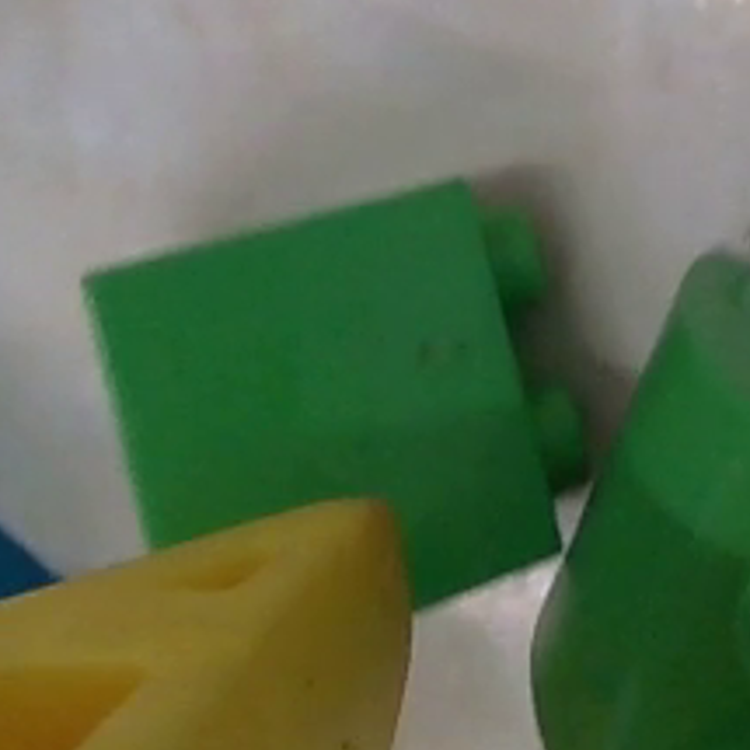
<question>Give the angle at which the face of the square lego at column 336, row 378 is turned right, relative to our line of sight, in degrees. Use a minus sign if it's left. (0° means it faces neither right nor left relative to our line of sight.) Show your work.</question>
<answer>Normal (right, down, forward): x=0.16, y=0.05, z=-0.99
Result: 8</answer>
